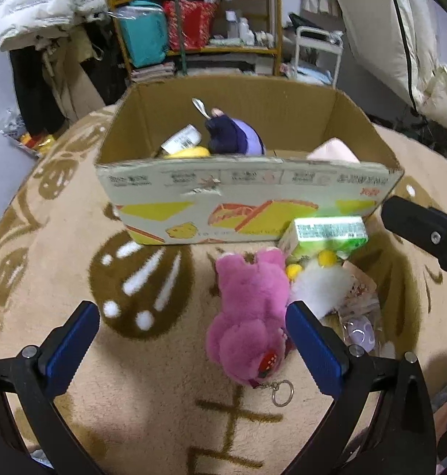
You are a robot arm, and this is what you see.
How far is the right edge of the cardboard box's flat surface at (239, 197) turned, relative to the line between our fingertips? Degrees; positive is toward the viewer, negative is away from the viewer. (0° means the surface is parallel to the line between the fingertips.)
0
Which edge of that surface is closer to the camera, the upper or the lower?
the upper edge
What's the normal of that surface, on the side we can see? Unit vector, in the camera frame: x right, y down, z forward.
[0.06, 0.89, -0.46]
